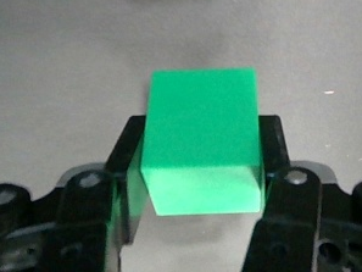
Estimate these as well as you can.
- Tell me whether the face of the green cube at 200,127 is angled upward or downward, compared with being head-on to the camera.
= Up.
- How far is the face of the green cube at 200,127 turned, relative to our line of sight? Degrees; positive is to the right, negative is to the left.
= -3
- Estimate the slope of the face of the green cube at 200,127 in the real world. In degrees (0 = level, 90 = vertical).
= 86 degrees.
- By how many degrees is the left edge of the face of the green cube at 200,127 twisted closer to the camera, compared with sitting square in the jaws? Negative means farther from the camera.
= 1
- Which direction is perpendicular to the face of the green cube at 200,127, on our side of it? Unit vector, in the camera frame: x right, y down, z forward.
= [-0.08, -0.53, -0.84]
